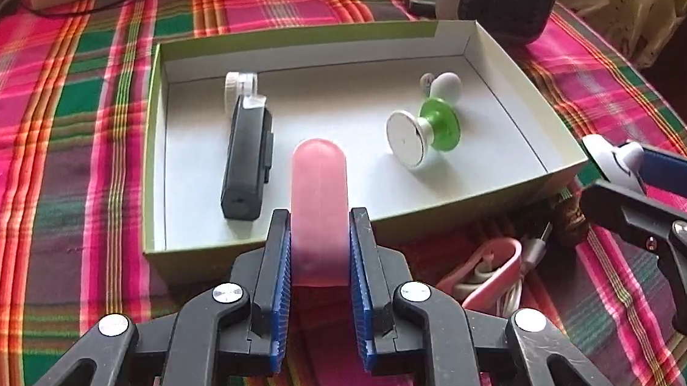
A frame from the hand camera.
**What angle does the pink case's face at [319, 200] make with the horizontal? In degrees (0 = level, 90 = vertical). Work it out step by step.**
Normal (right, down, forward): (0.17, -0.33, -0.93)
Up: (0.13, -0.55, -0.83)
Result: 14°

